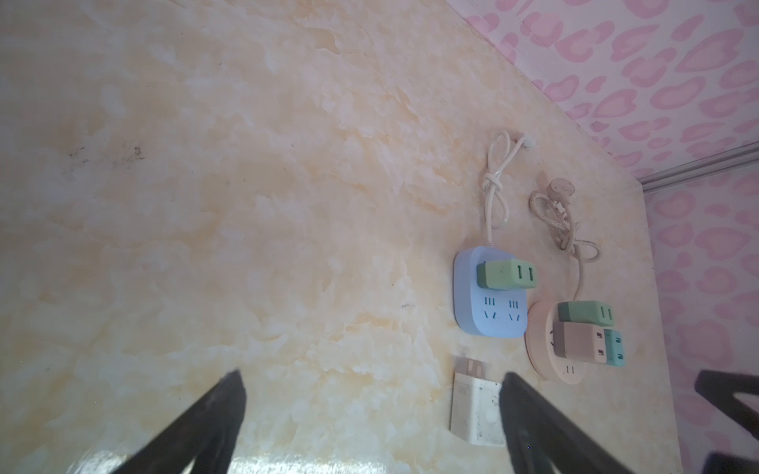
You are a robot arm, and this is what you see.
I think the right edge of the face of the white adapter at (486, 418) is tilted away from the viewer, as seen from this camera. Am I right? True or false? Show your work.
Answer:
Normal (right, down, forward): (0.49, -0.22, -0.84)
Result: True
